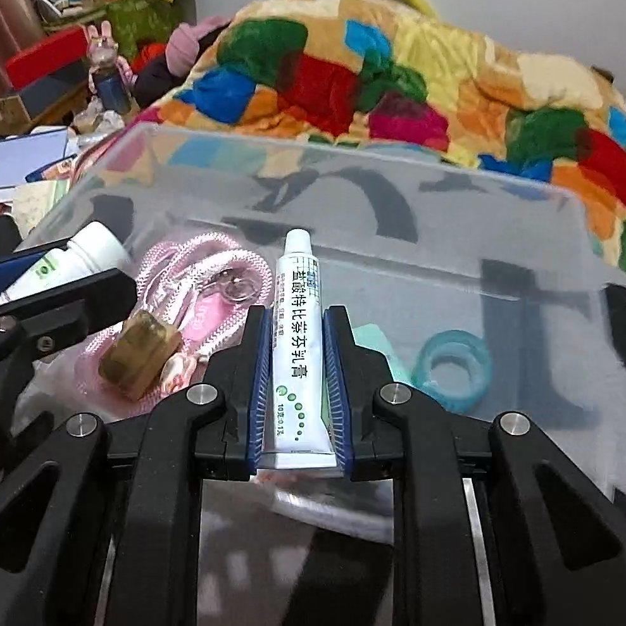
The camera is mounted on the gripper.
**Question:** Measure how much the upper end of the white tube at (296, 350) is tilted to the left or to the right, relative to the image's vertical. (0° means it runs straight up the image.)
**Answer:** To the right by 1 deg.

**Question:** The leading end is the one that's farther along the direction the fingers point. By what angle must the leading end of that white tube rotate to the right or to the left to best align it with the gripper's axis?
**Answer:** Turn it to the left by 2 deg.

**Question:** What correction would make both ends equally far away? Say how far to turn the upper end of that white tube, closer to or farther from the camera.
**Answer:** Turn it closer to the camera by 30 deg.

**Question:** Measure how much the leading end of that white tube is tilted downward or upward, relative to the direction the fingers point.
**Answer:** Upward by 29 deg.

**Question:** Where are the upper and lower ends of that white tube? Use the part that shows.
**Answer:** (298, 230) and (293, 469)

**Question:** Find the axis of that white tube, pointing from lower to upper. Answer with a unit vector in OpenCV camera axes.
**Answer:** (-0.01, -0.84, 0.54)

